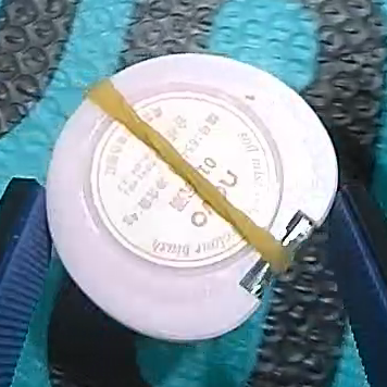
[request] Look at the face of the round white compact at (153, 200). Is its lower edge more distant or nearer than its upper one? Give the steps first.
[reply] Normal (right, down, forward): x=0.09, y=-0.18, z=-0.98
Result: Nearer.
